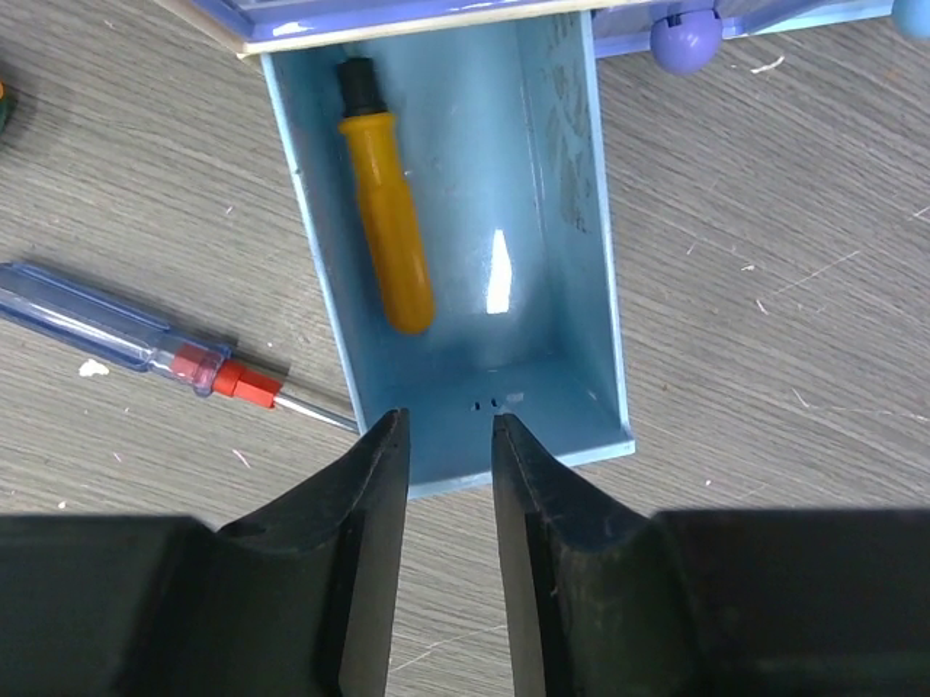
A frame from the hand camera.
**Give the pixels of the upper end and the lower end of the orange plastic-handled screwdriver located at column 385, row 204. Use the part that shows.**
column 350, row 58 and column 417, row 333

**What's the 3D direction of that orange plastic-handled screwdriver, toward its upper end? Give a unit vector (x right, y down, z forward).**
(-0.20, -0.92, -0.35)

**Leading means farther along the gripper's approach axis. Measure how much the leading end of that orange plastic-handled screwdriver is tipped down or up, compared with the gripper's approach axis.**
61° up

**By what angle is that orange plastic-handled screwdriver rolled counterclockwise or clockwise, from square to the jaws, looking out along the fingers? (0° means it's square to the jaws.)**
13° counterclockwise

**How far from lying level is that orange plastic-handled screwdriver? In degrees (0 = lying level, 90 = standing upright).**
2°

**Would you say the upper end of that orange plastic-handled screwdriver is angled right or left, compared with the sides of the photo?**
Left

